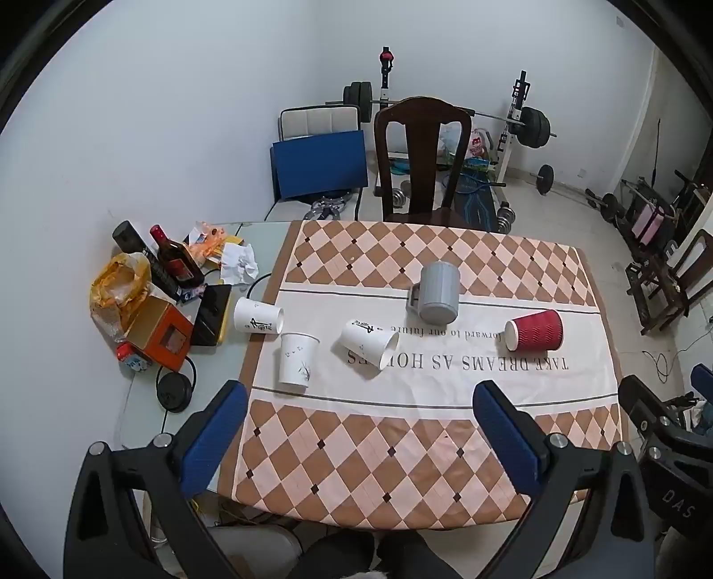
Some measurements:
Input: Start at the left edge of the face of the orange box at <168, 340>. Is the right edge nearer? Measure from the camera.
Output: no
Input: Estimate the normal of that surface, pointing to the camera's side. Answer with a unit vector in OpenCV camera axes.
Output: x=0.96, y=0.21, z=-0.18
